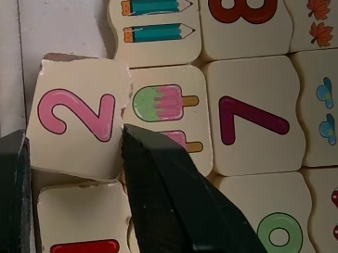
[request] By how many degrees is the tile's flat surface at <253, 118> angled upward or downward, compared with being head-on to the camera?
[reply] Down by 1 degree.
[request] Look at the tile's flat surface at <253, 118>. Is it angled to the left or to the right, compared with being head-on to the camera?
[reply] Right.
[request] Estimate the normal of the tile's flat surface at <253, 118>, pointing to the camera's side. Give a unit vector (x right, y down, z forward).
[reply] x=0.32, y=0.04, z=-0.95
